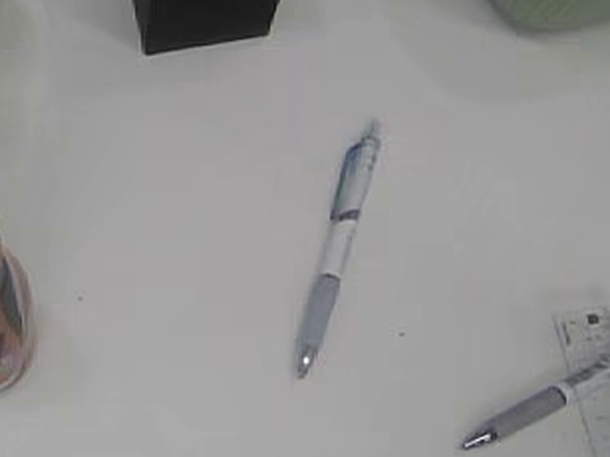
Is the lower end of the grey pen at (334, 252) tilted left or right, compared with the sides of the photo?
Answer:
left
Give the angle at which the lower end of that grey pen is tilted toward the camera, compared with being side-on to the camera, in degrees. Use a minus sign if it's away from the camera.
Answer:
25
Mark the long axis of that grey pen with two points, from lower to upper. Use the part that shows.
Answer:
(301, 378) and (370, 121)
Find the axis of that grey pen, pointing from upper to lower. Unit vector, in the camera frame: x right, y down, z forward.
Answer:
[-0.22, 0.87, -0.44]
